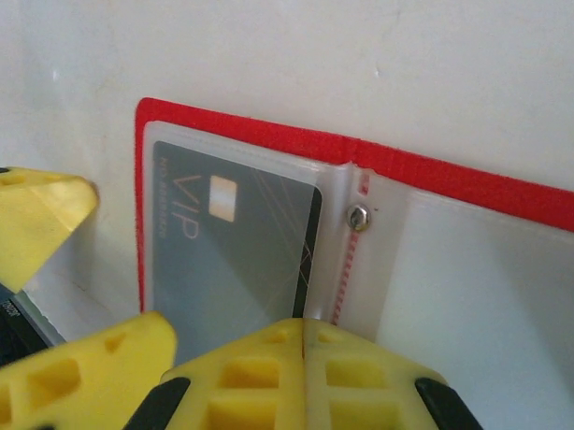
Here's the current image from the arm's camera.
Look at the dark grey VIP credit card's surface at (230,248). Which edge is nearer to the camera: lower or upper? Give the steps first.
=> Normal (right, down, forward): (-0.61, 0.21, -0.77)
Result: Upper.
